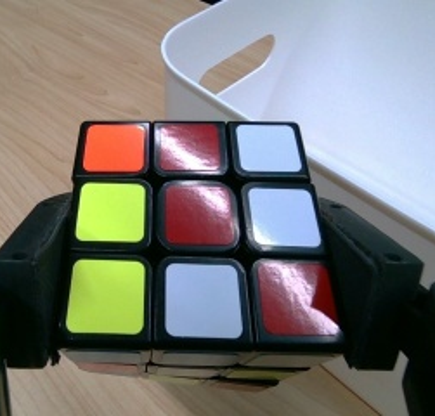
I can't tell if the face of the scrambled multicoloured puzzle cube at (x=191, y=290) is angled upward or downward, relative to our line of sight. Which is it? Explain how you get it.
Normal (right, down, forward): [0.13, -0.49, -0.86]
Result: Up
